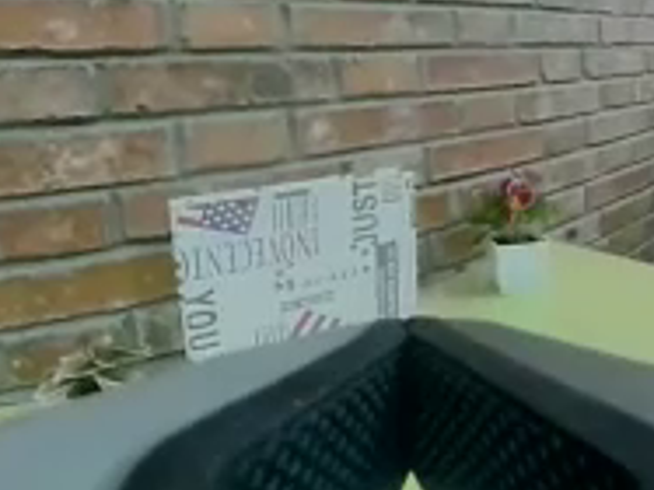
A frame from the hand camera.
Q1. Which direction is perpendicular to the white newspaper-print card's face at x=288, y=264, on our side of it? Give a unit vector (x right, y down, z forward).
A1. (0.43, 0.28, -0.86)

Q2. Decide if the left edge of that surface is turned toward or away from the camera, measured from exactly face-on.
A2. toward

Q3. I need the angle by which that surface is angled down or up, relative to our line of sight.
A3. 20 degrees down

